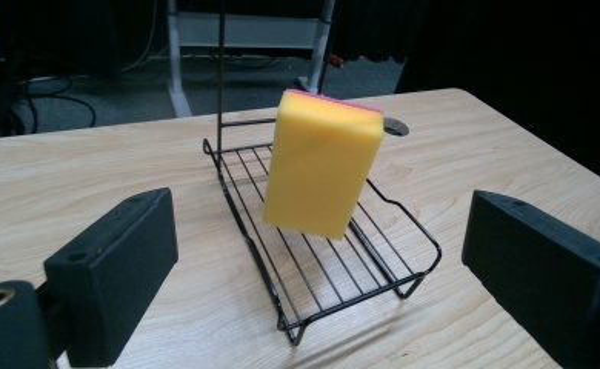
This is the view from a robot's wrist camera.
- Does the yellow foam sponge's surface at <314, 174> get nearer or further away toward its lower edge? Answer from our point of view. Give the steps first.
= Normal (right, down, forward): x=-0.10, y=0.63, z=-0.77
Result: Further away
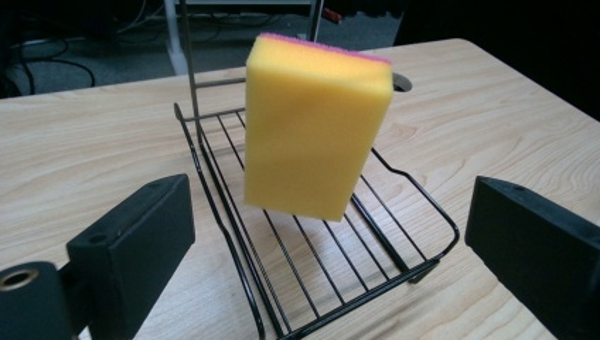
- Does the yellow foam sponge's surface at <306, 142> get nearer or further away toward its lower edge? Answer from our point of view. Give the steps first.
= Normal (right, down, forward): x=-0.09, y=0.71, z=-0.70
Result: Further away
